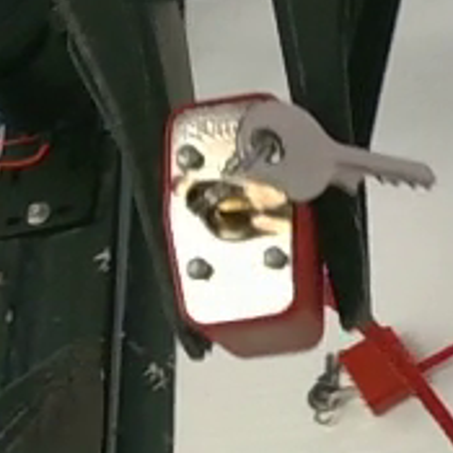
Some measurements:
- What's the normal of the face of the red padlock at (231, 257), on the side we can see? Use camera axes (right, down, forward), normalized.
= x=-0.13, y=0.07, z=-0.99
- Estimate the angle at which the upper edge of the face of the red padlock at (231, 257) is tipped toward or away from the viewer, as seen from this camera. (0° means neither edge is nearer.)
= 6° toward the viewer
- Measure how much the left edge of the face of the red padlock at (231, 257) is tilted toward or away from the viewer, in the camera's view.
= 7° away from the viewer
